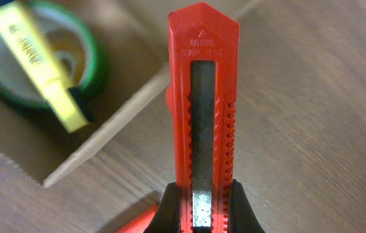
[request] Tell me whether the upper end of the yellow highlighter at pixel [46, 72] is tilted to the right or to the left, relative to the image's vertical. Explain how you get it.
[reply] Ends: upper [0, 0]; lower [80, 128]
Result: Left
